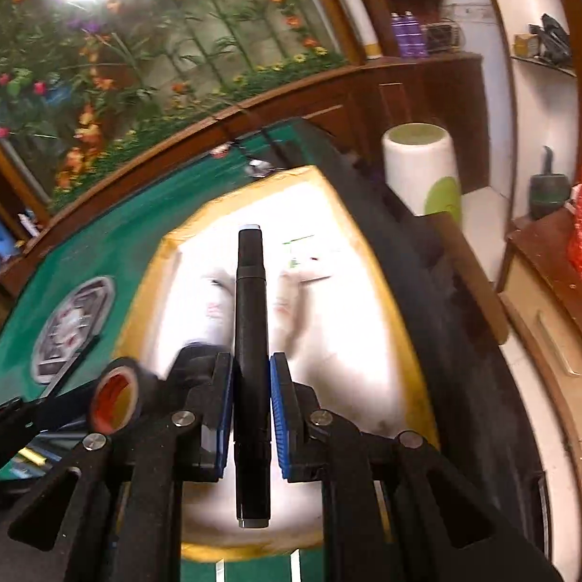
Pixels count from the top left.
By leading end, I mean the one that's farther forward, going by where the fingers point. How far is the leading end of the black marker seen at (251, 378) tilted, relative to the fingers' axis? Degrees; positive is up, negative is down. 44
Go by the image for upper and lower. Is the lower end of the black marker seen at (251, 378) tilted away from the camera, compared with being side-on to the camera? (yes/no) No
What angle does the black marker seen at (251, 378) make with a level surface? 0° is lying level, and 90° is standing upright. 13°
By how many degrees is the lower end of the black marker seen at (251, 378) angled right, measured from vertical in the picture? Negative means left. 1
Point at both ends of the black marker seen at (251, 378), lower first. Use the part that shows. (253, 528) and (250, 226)
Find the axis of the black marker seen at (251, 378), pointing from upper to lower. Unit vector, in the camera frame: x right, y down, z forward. (0.08, 0.86, -0.50)
